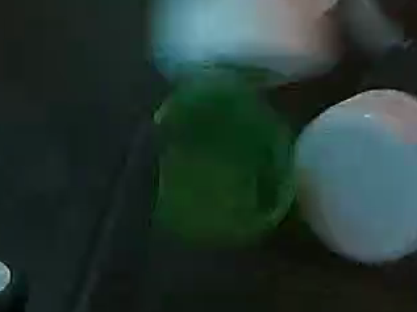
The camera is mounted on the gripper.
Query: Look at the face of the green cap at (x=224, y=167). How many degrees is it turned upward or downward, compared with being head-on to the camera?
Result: 4° down.
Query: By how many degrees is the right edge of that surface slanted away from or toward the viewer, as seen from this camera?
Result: 9° away.
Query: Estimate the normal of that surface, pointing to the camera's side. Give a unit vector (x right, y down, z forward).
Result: [0.13, 0.06, -0.99]
